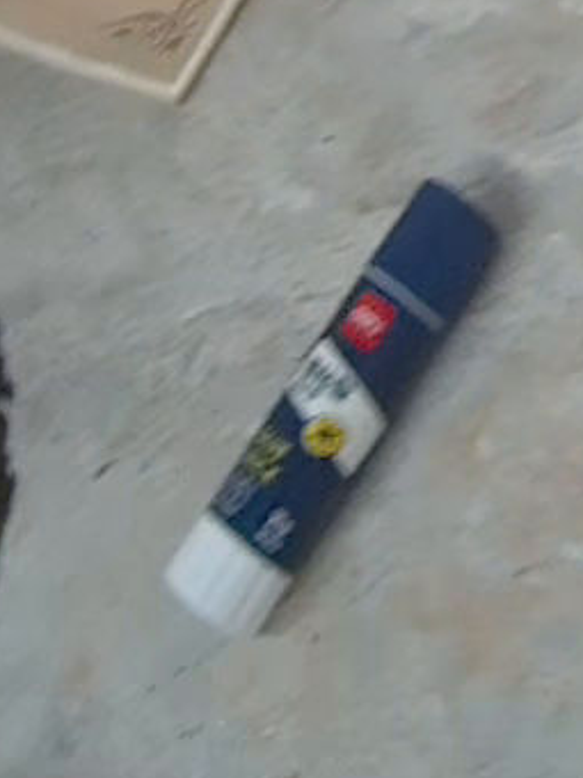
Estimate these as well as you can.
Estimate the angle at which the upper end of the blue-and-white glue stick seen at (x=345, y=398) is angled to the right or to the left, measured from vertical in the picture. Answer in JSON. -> {"direction": "right", "degrees": 32}
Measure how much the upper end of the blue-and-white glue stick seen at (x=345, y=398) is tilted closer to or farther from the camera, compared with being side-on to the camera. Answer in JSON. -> {"direction": "farther", "degrees": 1}
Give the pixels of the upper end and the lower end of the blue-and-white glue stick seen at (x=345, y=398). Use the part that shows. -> (x=469, y=200) and (x=205, y=623)
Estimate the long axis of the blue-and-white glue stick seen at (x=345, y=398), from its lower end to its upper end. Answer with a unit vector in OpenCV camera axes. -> x=0.58, y=-0.82, z=0.01
